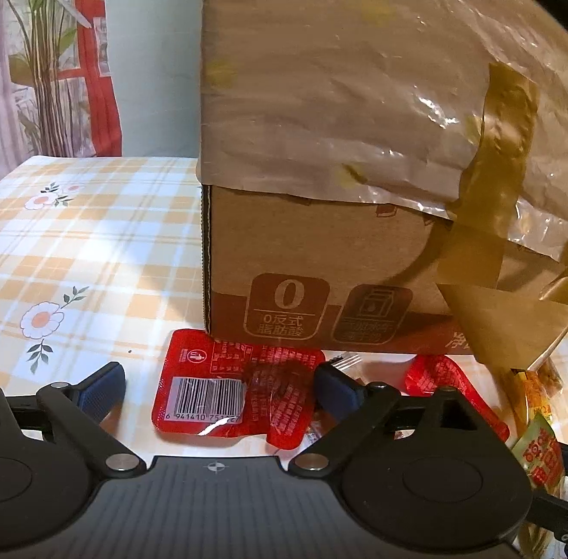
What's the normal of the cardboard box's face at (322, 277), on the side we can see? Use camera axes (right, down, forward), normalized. (0.03, 0.66, -0.75)
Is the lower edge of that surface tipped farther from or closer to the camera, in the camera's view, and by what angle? farther by 42°
